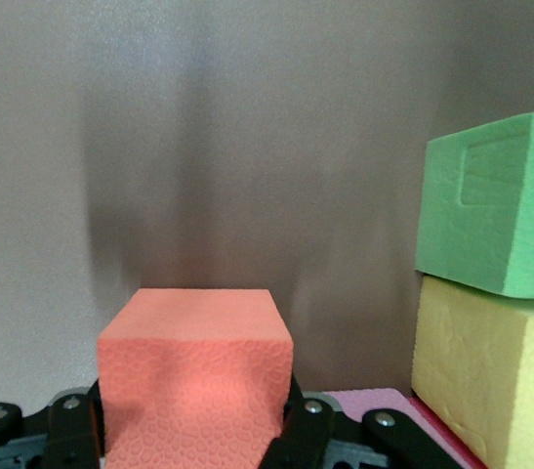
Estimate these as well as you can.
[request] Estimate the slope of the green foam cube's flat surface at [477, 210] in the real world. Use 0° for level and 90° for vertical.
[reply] 88 degrees.
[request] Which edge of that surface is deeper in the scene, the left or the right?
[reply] Left.
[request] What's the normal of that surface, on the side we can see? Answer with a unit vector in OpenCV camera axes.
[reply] x=-0.99, y=-0.04, z=-0.14
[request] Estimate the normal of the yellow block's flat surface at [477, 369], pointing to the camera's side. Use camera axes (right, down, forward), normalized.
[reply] x=-0.99, y=-0.03, z=-0.14
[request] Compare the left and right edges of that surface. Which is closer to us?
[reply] Right.
